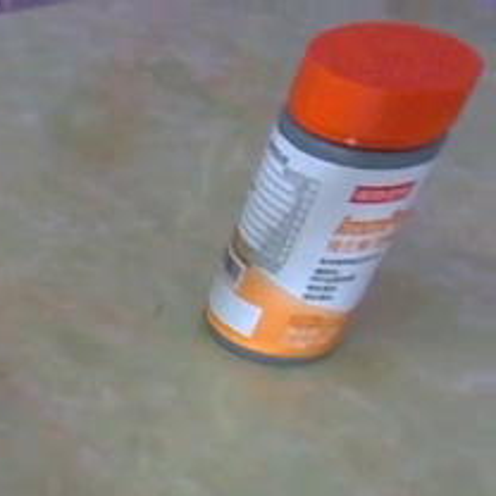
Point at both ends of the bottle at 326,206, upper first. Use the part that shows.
414,25 and 254,358

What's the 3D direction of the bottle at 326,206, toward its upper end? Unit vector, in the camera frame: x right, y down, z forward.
x=0.28, y=-0.84, z=-0.46

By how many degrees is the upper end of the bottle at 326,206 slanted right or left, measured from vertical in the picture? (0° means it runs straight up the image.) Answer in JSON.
{"direction": "right", "degrees": 26}

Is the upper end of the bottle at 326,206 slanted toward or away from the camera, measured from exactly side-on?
toward

